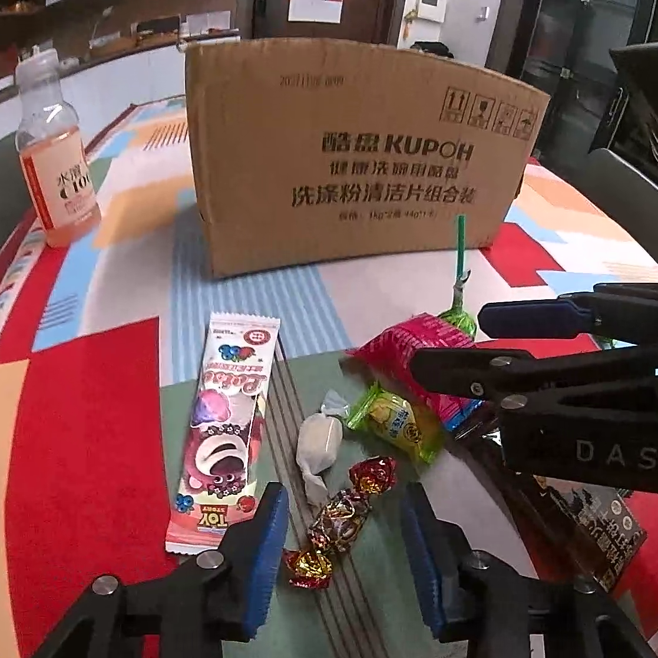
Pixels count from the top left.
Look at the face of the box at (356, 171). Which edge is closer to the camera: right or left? left
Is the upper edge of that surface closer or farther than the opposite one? closer
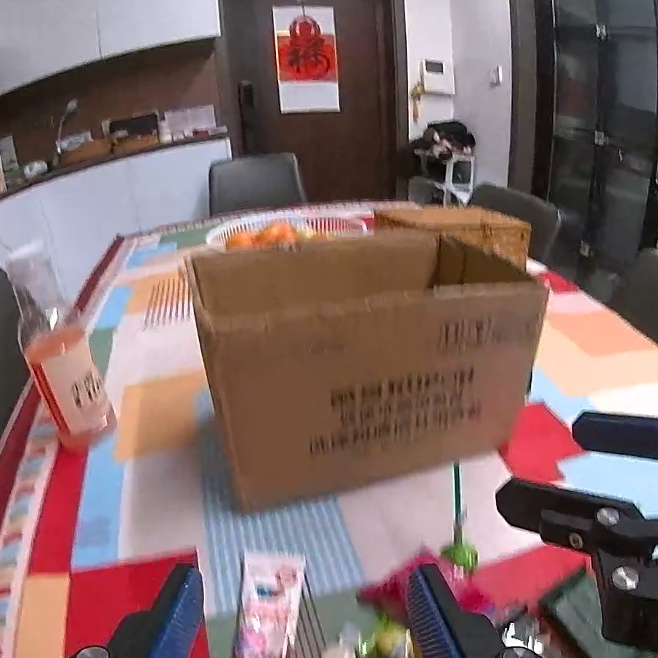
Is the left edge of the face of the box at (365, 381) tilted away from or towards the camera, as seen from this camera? towards
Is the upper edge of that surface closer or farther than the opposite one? closer
